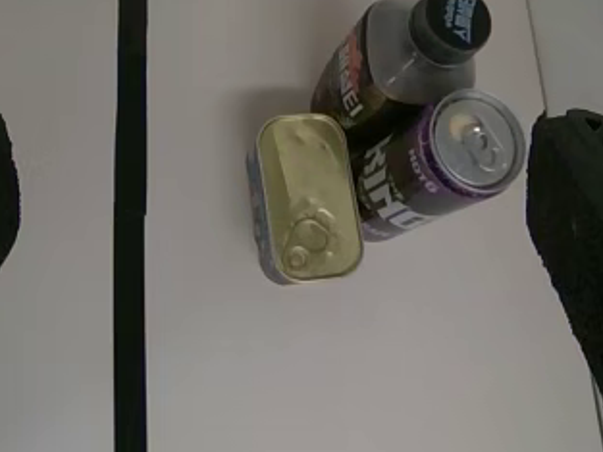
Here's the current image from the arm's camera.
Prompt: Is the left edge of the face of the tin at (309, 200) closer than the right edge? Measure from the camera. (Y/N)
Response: Y

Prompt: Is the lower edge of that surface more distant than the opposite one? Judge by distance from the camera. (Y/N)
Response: N

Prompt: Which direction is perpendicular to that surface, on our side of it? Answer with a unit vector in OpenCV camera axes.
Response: [0.20, -0.13, -0.97]

